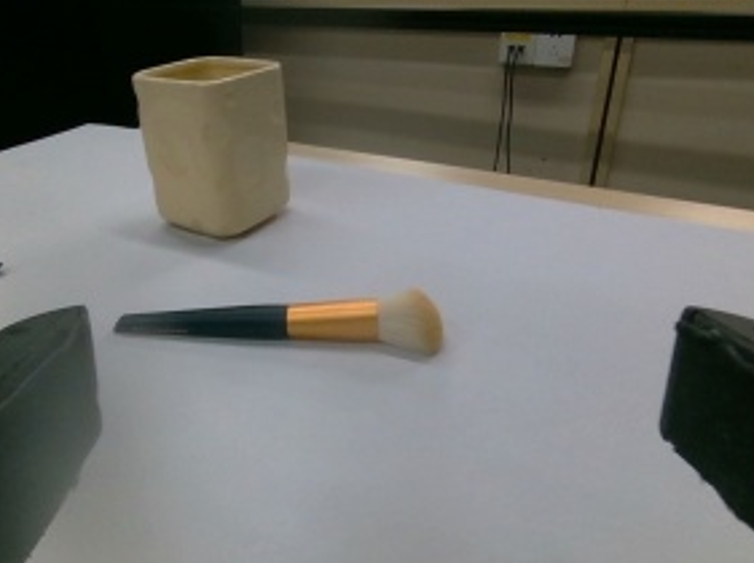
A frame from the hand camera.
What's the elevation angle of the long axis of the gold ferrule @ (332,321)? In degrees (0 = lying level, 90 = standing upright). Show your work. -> Ends: left (288,322); right (377,319)
Axis, right to left (right, down, forward): x=-1.00, y=0.05, z=0.07
Up: x=0.01, y=-0.87, z=-0.48
Result: 5°.
